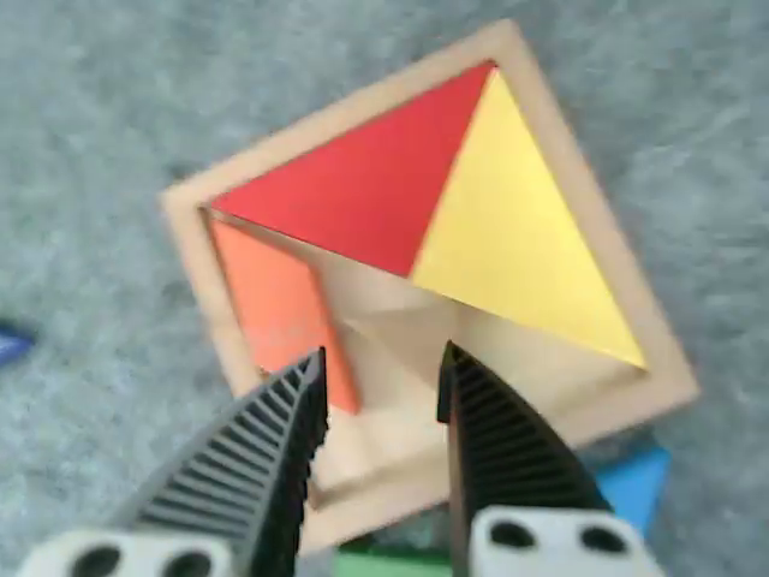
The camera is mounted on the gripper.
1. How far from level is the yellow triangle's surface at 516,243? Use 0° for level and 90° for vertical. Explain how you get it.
Normal (right, down, forward): (-0.12, -0.06, -0.99)
Up: (-0.17, -0.07, -0.98)
Result: 3°
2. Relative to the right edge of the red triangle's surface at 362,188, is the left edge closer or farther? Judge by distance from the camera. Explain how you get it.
Normal (right, down, forward): (-0.18, -0.06, -0.98)
Result: Farther
